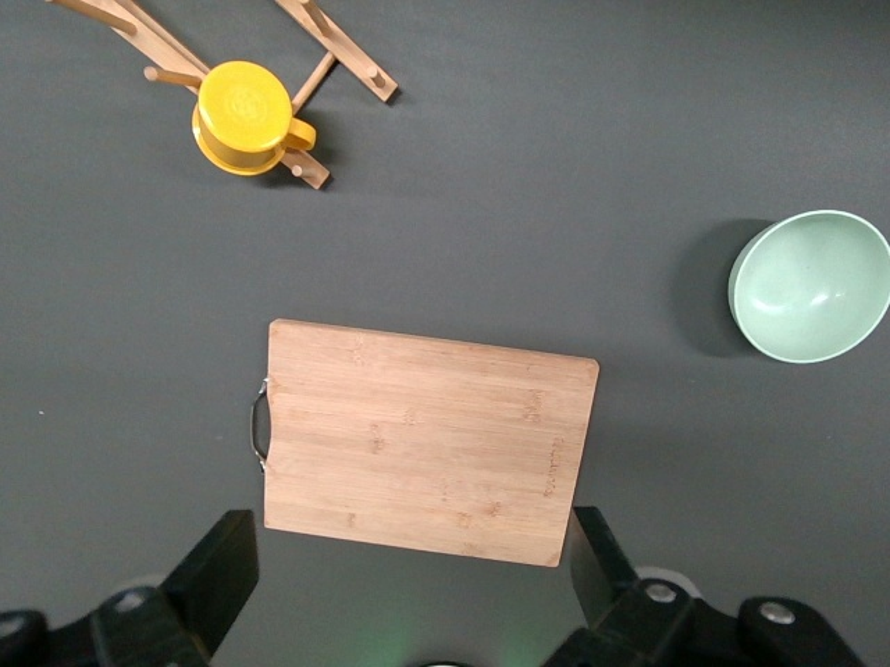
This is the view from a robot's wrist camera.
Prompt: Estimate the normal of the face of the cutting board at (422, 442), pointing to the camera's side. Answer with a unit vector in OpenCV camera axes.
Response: x=-0.07, y=0.23, z=-0.97

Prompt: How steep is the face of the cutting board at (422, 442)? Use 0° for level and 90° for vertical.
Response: 1°

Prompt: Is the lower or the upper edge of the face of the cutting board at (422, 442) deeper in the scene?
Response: The lower edge

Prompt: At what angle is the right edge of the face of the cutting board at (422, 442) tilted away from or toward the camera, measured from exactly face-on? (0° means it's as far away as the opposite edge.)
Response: Toward the camera by 7°

